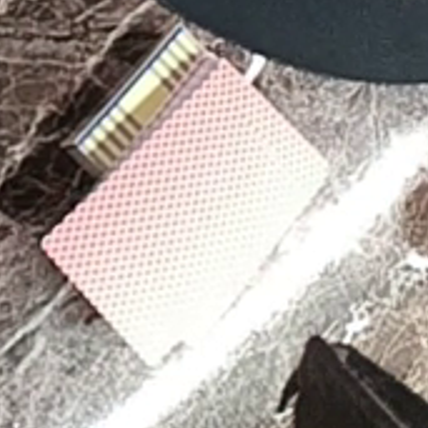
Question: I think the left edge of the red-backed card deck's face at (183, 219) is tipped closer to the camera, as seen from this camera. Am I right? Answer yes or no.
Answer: yes

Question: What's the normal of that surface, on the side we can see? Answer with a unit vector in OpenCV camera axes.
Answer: (0.43, 0.00, -0.90)

